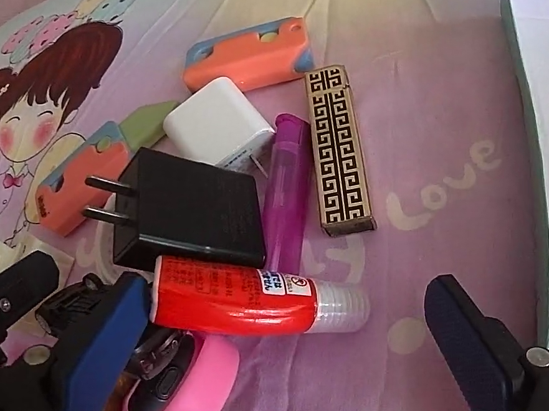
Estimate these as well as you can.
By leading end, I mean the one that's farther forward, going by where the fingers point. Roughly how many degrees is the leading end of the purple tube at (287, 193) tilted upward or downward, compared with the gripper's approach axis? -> upward by 48°
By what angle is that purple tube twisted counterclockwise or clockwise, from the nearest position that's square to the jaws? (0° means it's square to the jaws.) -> clockwise by 5°
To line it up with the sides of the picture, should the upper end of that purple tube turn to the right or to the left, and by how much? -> turn it to the left by 4°
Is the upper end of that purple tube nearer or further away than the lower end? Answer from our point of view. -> further away
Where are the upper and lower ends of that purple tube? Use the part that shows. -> (293, 114) and (281, 273)
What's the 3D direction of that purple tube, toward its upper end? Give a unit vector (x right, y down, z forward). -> (0.08, -0.92, 0.37)
